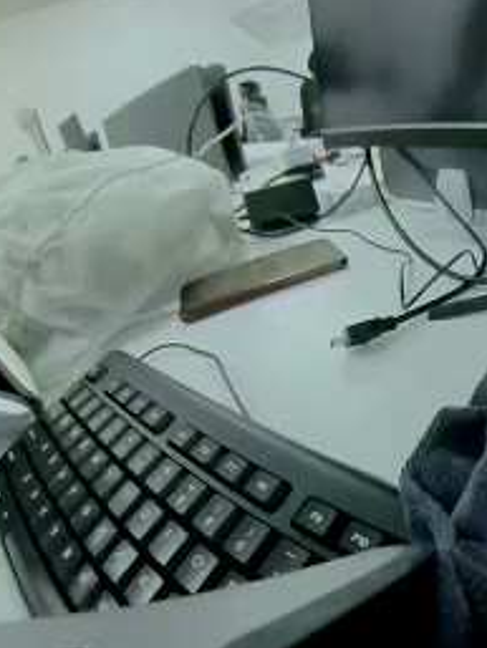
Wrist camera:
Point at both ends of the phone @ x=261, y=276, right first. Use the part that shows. x=343, y=250 and x=176, y=307
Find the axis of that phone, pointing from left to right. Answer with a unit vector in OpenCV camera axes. (0.93, -0.35, -0.08)
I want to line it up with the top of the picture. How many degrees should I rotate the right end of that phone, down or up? turn it 19 degrees down
